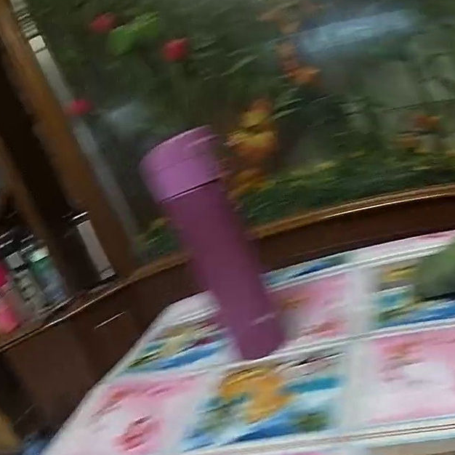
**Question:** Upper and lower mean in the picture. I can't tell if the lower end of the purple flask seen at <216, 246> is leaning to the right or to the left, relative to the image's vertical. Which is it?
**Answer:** Right.

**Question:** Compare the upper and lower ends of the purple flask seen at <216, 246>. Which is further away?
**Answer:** Lower.

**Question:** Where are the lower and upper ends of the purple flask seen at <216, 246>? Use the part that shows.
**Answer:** <266, 355> and <163, 141>

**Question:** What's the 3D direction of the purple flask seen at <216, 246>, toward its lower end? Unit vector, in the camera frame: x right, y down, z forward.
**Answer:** [0.40, 0.90, 0.14]

